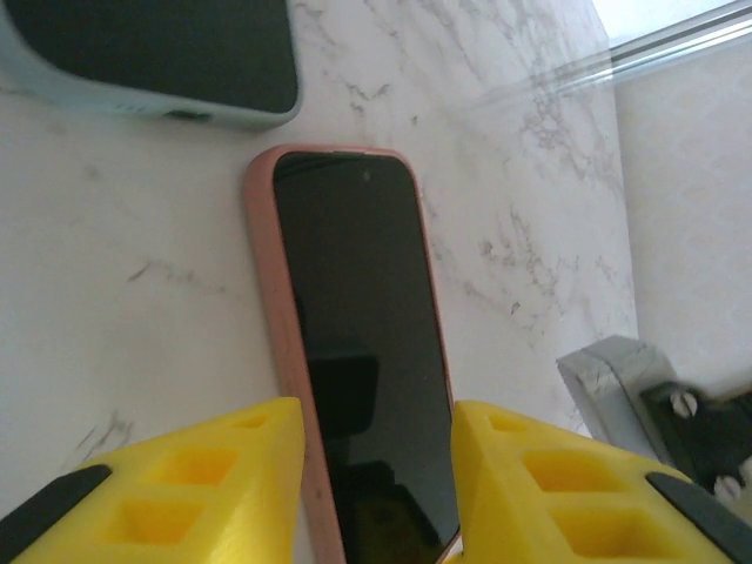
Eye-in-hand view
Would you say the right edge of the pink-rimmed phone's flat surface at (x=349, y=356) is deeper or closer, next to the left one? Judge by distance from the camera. Deeper
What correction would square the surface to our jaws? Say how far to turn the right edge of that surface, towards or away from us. Turn it 52° towards us
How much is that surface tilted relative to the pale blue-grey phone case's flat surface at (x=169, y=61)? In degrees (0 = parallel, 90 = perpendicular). 1°
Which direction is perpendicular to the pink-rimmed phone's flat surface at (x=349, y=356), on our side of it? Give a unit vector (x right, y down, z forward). x=0.78, y=-0.08, z=-0.62
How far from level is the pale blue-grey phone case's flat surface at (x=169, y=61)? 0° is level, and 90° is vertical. 1°
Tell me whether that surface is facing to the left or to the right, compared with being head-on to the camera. Right
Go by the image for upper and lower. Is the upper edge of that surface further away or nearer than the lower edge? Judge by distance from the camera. Further away
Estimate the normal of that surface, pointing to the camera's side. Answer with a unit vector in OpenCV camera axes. x=0.78, y=-0.08, z=-0.62
